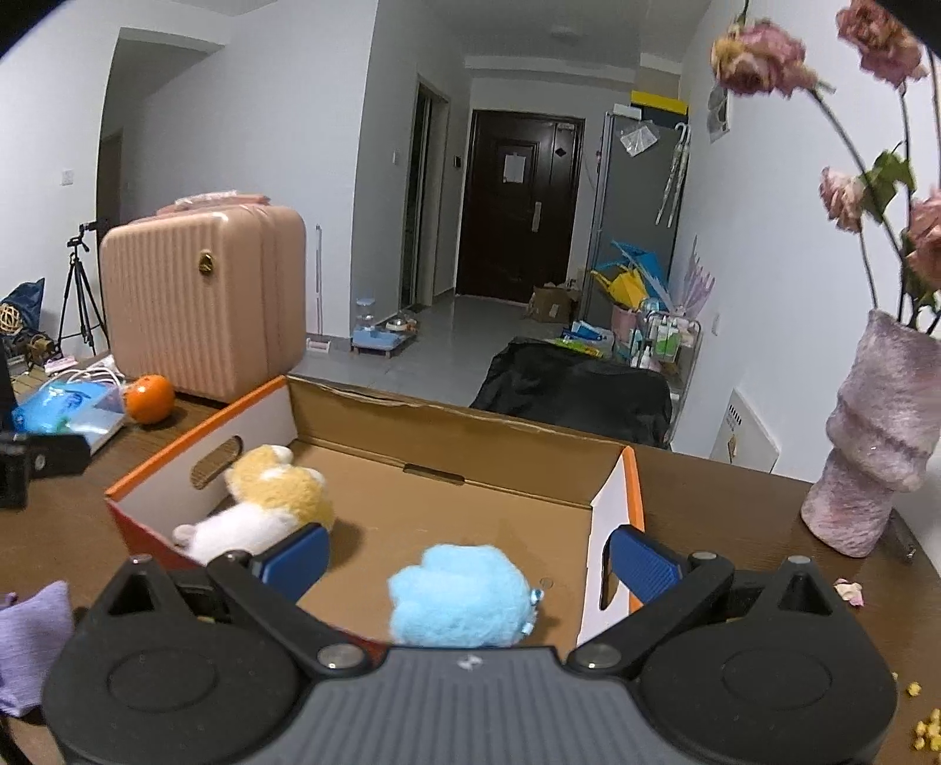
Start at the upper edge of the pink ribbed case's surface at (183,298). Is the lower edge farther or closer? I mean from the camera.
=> Farther.
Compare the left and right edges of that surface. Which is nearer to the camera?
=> Right.
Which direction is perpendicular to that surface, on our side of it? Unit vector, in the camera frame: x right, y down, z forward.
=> (-0.22, 0.35, -0.91)
